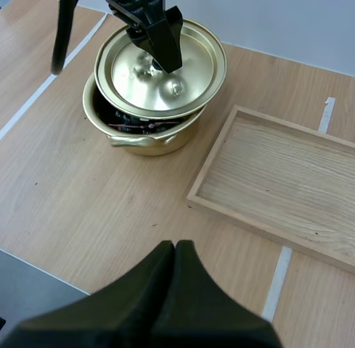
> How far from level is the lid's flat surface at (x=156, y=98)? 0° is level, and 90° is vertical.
9°
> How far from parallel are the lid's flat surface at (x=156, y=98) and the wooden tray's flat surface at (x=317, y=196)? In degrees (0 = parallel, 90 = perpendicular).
9°
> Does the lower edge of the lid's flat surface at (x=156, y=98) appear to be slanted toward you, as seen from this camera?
yes
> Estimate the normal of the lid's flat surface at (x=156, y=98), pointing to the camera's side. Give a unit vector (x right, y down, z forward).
[-0.04, -0.35, -0.94]
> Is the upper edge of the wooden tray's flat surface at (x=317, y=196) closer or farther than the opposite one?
farther
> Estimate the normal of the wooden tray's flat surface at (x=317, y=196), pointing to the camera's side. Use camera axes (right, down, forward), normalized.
[-0.13, -0.46, -0.88]
